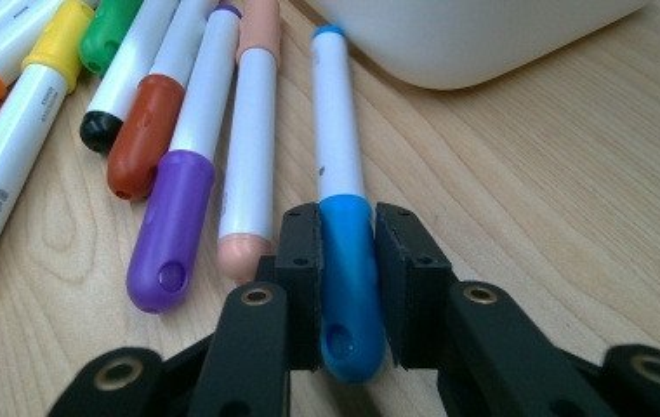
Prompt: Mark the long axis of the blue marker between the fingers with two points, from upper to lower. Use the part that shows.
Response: (327,26) and (360,381)

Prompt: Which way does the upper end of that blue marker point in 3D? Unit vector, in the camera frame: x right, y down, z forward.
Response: [-0.06, -0.83, 0.55]

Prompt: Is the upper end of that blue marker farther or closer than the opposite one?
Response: farther

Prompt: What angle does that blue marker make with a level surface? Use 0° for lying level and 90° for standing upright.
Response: 1°

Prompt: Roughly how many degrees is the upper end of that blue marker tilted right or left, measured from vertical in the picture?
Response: 5° left

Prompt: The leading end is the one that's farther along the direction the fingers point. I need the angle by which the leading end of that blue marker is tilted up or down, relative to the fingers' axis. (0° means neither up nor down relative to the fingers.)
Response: 39° up

